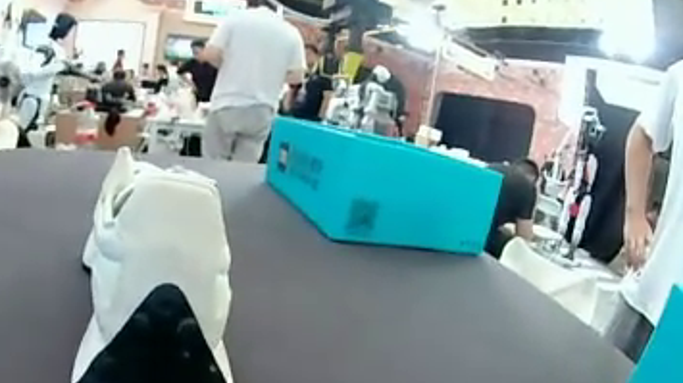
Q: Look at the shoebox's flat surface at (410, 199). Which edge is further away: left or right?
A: right
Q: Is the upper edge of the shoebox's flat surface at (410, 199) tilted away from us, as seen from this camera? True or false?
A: false
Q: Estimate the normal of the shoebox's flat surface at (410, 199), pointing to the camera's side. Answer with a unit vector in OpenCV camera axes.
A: [0.42, 0.24, -0.87]
